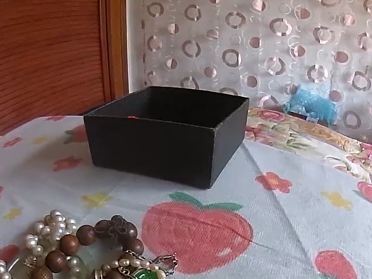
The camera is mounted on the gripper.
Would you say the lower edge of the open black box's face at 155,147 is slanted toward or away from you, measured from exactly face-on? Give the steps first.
Normal (right, down, forward): [-0.39, 0.36, -0.85]
Result: away
